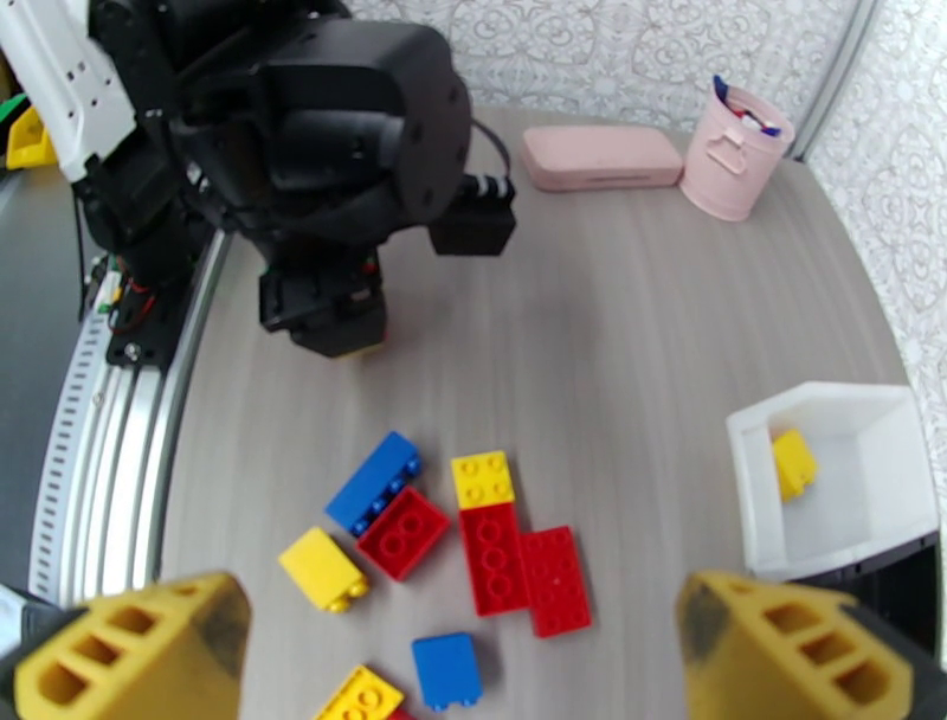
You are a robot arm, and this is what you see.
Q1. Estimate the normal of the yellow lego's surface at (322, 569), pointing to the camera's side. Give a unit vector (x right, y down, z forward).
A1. [0.07, -0.49, -0.87]

